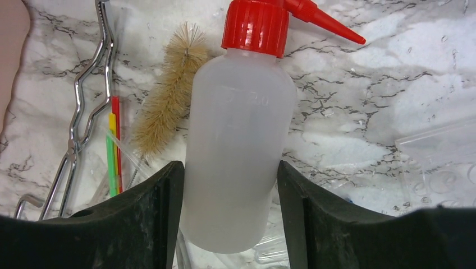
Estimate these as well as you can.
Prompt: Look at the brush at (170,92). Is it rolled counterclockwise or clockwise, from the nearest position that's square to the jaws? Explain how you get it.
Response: Ends: upper (197,26); lower (143,156)
Axis, lower to upper (right, down, forward): (0.47, -0.77, -0.43)
Fingers: (0.00, -0.76, 0.65)
Result: CW

